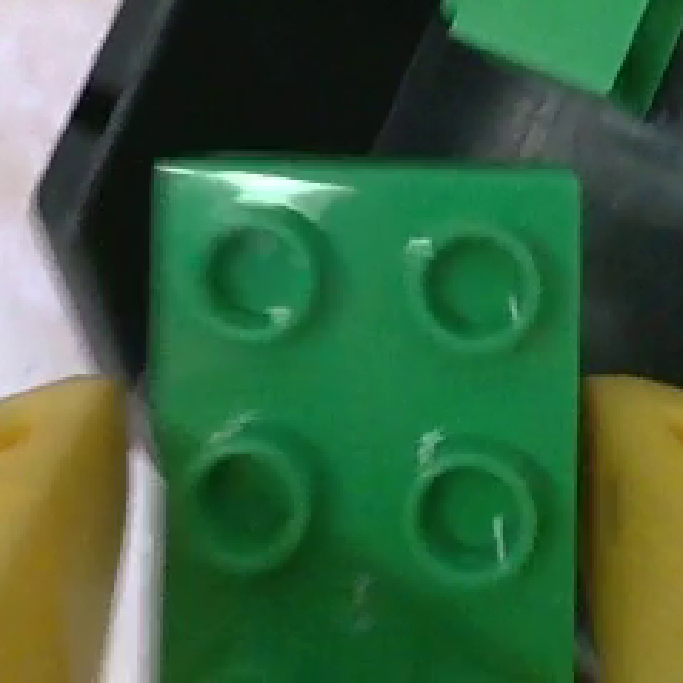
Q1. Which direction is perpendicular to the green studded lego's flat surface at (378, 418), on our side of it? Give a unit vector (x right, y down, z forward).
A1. [-0.01, 0.20, -0.98]

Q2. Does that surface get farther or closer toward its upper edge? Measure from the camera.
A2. closer

